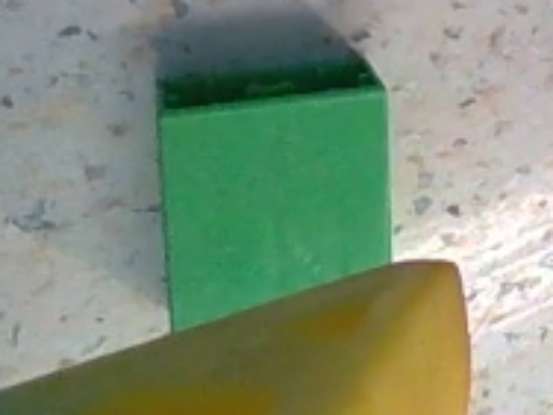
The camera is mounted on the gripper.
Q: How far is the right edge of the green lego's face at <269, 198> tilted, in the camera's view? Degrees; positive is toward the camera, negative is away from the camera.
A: -7
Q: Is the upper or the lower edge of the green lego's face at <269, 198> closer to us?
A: upper
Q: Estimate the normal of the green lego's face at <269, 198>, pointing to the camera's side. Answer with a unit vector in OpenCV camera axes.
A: (0.12, 0.38, -0.92)
